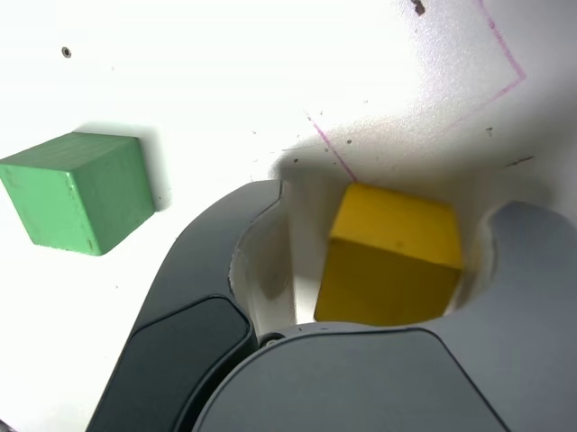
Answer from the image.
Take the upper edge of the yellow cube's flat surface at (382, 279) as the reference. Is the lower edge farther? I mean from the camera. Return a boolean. true
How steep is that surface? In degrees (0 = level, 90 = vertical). 10 degrees
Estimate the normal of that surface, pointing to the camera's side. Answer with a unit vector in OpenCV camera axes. (-0.30, 0.34, -0.89)
